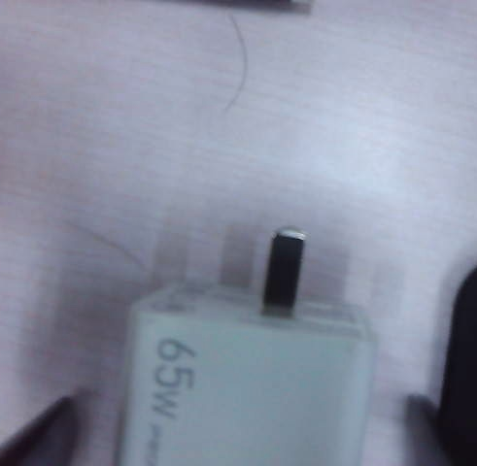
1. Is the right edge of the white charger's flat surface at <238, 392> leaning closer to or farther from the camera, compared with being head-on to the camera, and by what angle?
6° closer.
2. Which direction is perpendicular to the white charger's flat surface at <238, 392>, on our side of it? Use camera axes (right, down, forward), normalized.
x=-0.11, y=0.04, z=-0.99
